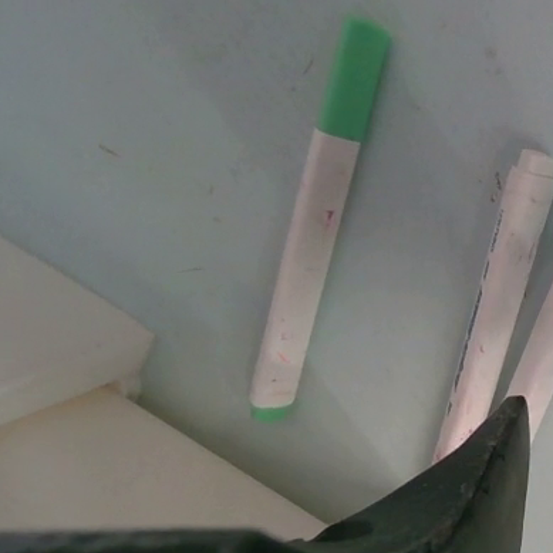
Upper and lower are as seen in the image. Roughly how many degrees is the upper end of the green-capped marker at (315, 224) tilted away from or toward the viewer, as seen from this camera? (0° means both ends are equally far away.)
toward by 18°
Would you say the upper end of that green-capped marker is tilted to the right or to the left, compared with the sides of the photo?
right
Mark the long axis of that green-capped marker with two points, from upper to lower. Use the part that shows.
(369, 20) and (264, 420)
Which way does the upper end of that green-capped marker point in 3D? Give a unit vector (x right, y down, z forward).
[0.22, -0.91, -0.36]
